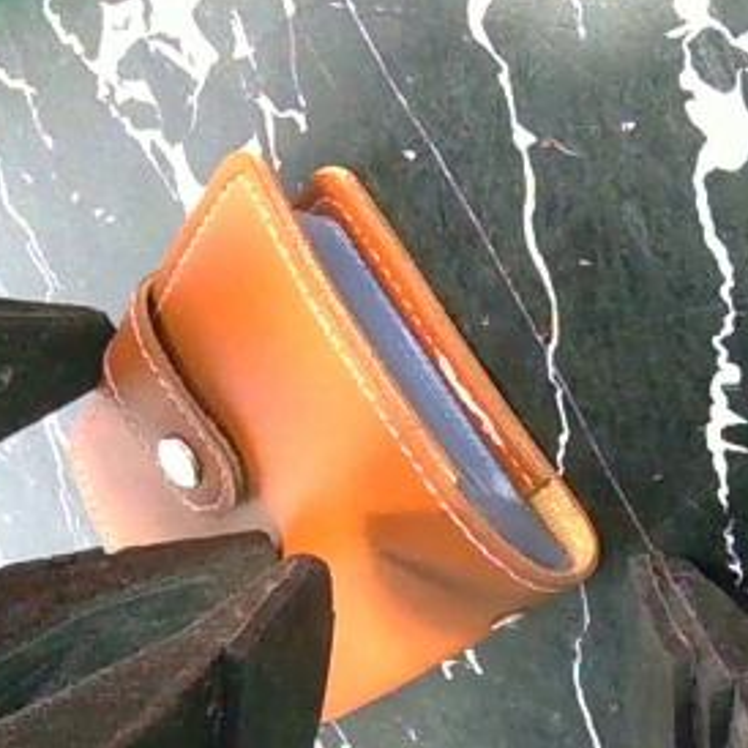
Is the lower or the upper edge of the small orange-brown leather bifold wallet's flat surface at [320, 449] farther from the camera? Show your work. Normal (right, down, forward): [-0.69, 0.31, -0.65]
Result: the lower edge
